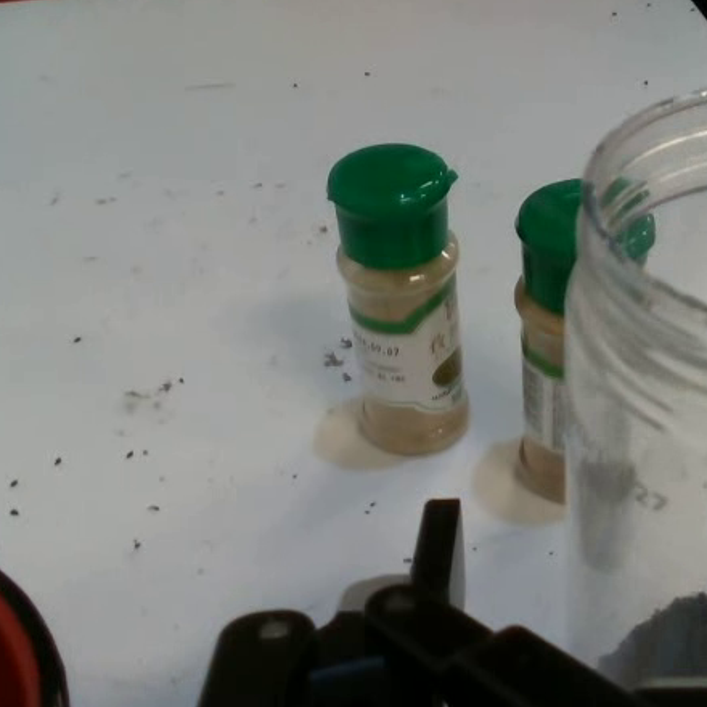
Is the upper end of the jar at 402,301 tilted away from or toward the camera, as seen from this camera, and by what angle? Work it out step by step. Ends: upper 382,145; lower 421,453
Axis, lower to upper (right, down, forward): x=-0.13, y=-0.78, z=-0.61
Result: Toward by 36°
